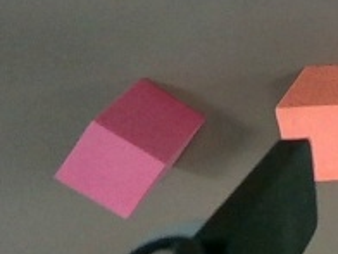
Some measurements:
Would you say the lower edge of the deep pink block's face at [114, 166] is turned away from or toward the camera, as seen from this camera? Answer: away
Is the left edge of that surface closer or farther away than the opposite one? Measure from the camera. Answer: farther away
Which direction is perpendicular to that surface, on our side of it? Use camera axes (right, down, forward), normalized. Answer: [-0.44, 0.52, -0.73]
